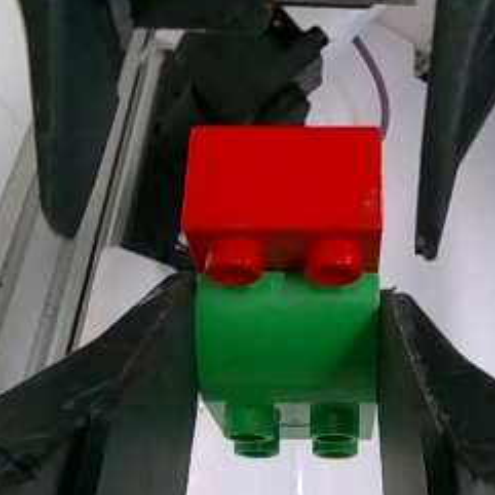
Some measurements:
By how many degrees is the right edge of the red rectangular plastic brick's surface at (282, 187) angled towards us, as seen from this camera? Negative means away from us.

4

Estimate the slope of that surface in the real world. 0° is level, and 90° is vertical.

36°

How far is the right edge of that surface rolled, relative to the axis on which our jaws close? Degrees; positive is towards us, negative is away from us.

1

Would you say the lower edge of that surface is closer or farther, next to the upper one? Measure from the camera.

Closer

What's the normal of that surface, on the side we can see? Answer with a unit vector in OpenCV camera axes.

[-0.11, -0.41, -0.91]

